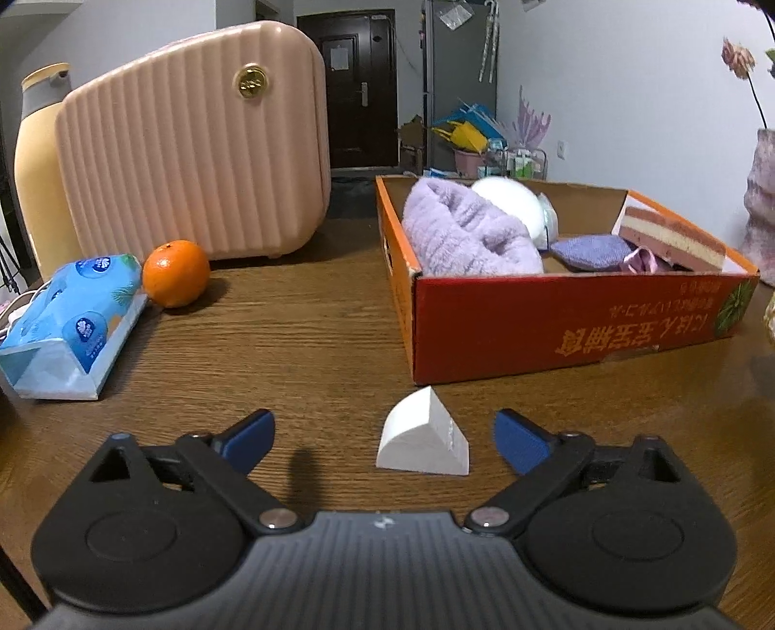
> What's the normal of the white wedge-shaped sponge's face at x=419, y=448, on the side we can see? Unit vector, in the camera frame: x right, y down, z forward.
x=-0.13, y=0.53, z=-0.84
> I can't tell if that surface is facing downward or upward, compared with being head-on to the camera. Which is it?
down
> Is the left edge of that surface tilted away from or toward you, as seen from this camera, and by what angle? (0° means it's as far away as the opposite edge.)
6° away
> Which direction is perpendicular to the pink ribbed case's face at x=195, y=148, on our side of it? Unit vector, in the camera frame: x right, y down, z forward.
x=0.04, y=0.56, z=-0.83
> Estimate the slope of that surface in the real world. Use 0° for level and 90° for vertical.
89°
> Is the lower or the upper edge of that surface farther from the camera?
lower
